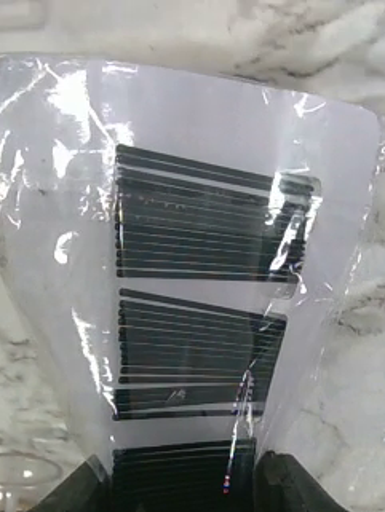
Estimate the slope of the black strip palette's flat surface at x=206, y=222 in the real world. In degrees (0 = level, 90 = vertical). 14°
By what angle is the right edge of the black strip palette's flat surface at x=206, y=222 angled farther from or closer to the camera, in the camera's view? 7° farther
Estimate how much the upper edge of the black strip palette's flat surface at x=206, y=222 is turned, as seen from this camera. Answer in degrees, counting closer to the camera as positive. 2
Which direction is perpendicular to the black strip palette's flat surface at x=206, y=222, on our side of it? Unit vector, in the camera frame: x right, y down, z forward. (0.09, 0.08, -0.99)
